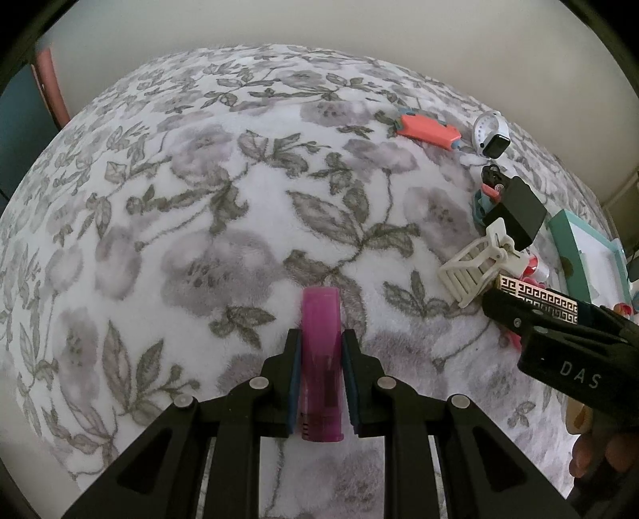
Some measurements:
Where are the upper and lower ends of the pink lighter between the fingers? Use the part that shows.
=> (319, 286) and (322, 442)
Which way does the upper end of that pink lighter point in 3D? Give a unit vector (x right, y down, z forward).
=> [-0.02, -0.92, 0.39]
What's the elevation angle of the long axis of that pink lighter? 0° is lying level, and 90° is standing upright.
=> 3 deg
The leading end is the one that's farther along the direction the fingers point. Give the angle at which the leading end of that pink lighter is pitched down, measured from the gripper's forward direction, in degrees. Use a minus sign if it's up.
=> -55
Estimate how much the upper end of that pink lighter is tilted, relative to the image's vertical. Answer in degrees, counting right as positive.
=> -1
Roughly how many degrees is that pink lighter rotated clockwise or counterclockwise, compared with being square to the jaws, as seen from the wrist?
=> 1 deg counterclockwise
